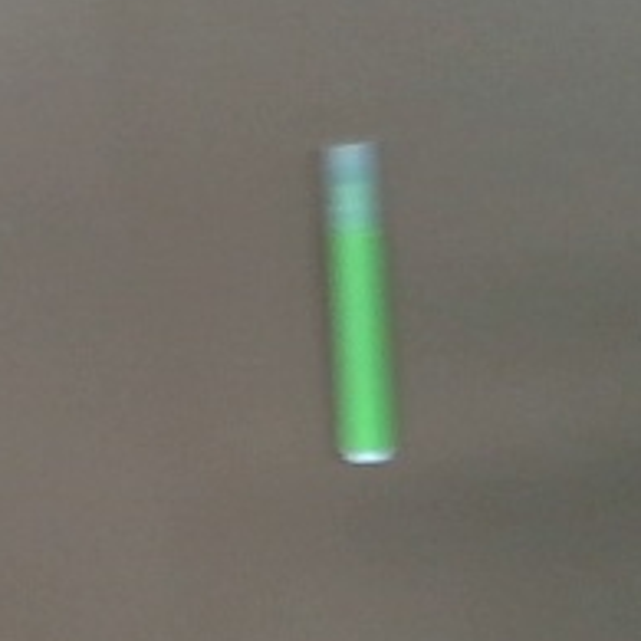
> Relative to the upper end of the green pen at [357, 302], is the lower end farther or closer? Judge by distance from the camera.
Farther
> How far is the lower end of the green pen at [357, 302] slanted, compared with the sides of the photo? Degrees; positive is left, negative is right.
-3
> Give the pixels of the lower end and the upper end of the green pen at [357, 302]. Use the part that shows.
[367, 462] and [348, 142]
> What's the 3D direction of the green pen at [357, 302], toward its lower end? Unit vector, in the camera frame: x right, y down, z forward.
[0.07, 0.97, 0.24]
